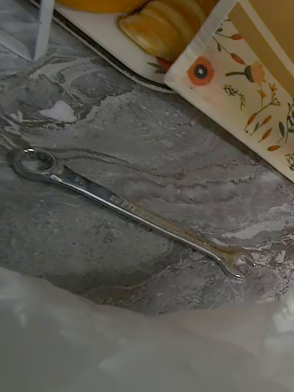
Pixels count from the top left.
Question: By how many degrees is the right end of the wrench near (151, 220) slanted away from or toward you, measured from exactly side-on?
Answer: 2° away

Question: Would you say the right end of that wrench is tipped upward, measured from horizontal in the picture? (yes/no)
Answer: no

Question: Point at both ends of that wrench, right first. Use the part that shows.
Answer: (252, 270) and (15, 152)

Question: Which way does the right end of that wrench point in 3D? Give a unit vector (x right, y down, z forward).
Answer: (0.87, 0.49, 0.00)

